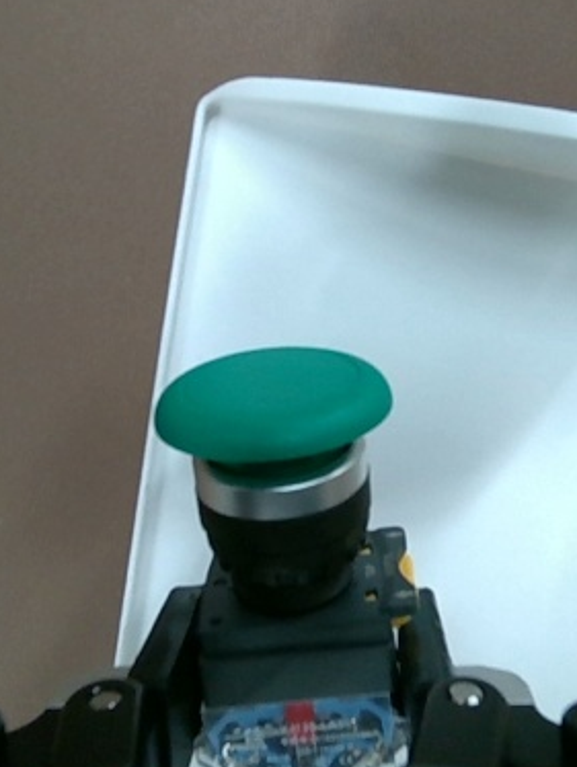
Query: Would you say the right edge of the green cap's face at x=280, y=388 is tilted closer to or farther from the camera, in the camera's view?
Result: closer
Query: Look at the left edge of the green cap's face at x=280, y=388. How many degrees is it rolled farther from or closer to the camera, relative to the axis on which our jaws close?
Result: 2 deg farther
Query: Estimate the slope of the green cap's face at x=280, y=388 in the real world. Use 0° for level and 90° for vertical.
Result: 75 deg
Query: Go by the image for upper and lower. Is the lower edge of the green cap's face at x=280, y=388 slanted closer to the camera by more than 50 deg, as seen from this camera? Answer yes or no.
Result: yes
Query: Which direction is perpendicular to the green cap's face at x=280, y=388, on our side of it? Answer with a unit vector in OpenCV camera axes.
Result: [-0.09, -0.87, -0.49]
